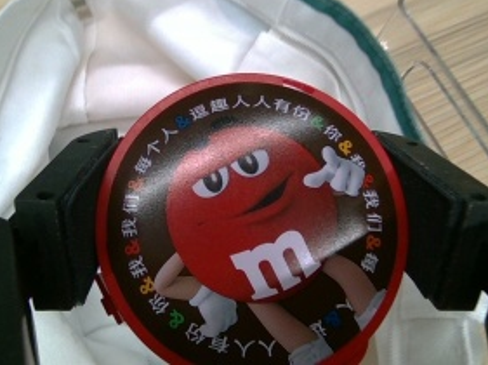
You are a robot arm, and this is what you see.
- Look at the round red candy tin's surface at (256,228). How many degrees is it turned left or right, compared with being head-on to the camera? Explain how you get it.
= Normal (right, down, forward): (0.07, -0.10, -0.99)
Result: 6° right
